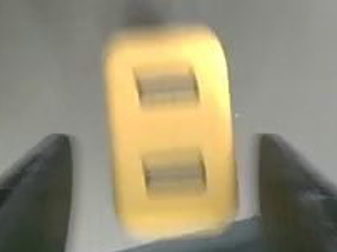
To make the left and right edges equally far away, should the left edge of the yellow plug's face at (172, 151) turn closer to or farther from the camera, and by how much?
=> Turn it 6 deg farther from the camera
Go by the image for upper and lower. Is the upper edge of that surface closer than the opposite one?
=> Yes
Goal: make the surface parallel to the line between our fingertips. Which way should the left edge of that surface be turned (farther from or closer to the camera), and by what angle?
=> Turn it 6 deg farther from the camera
